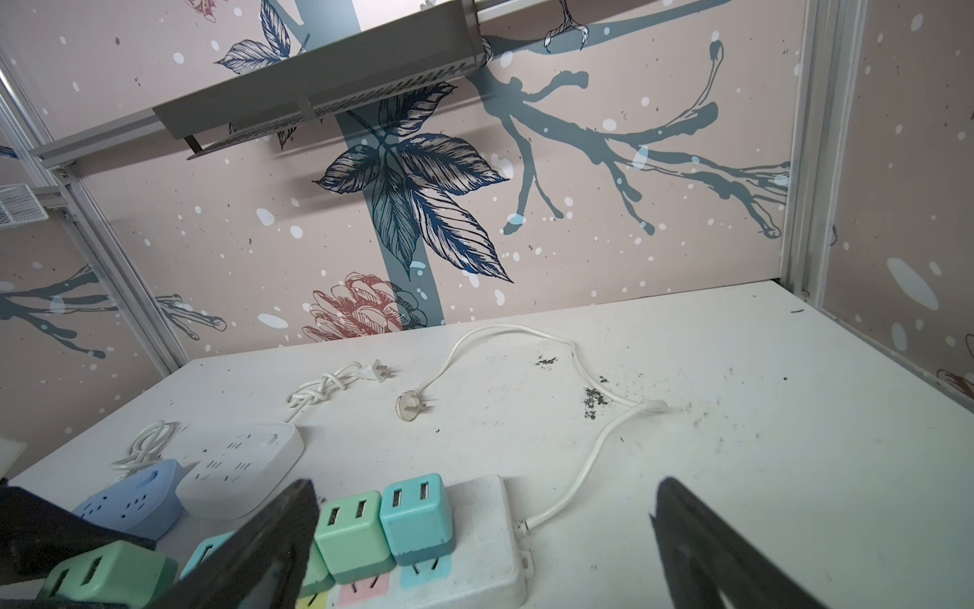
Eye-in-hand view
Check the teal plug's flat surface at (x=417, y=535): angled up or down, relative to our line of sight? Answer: Down.
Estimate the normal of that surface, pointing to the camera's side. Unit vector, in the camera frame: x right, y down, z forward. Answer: (0.12, 0.38, -0.92)
